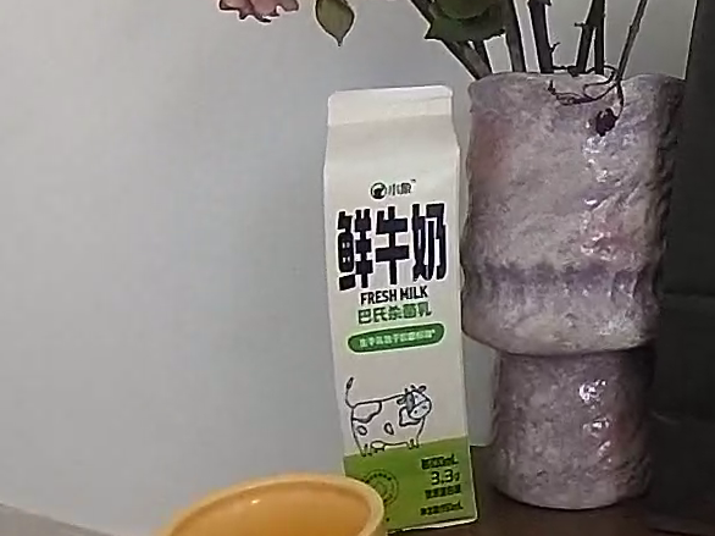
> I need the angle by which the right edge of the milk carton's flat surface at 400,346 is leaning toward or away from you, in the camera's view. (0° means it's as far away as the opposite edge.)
away by 5 degrees
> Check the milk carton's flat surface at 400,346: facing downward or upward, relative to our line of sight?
down
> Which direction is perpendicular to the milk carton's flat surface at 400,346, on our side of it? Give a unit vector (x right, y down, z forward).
x=0.02, y=0.11, z=-0.99
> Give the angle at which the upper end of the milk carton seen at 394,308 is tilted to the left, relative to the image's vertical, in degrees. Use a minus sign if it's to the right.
3
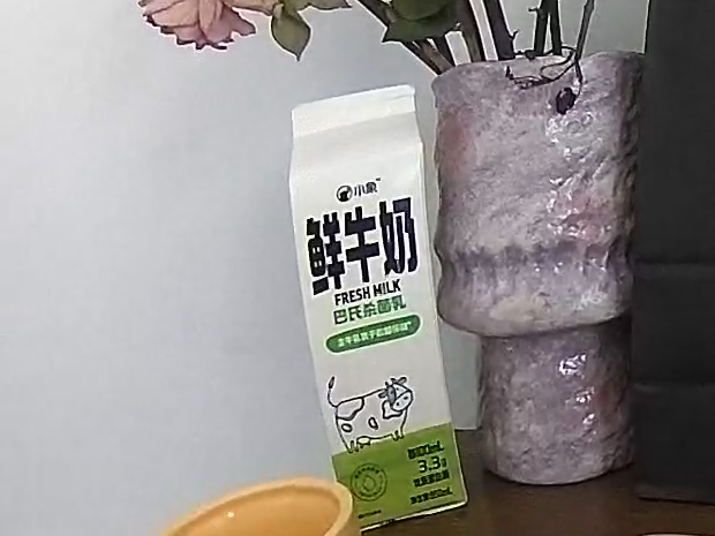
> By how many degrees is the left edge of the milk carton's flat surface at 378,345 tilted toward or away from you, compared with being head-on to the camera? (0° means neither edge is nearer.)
toward by 2 degrees
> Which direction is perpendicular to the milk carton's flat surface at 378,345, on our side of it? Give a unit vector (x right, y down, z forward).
x=0.00, y=0.11, z=-0.99
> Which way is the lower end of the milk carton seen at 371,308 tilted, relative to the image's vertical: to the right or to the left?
right
